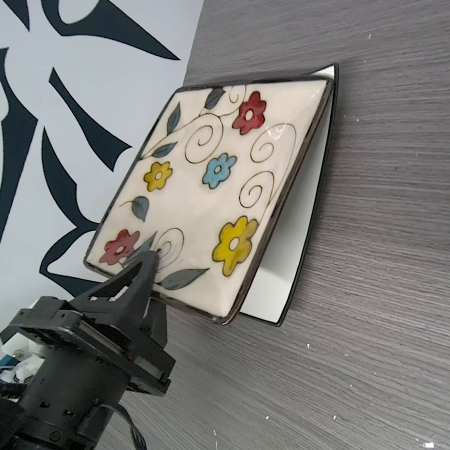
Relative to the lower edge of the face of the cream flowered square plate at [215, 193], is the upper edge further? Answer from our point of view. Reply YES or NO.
YES
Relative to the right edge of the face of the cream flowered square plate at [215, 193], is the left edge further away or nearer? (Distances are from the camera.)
Further away.
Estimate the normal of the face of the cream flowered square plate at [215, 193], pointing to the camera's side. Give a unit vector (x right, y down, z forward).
x=-0.59, y=-0.49, z=-0.65
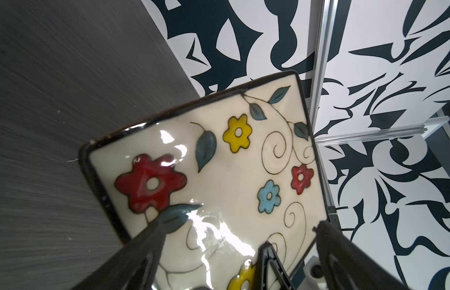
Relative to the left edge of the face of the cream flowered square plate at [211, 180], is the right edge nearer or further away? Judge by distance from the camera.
Further away.
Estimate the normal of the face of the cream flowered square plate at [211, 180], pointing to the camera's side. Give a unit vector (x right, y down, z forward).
x=0.49, y=0.06, z=-0.87
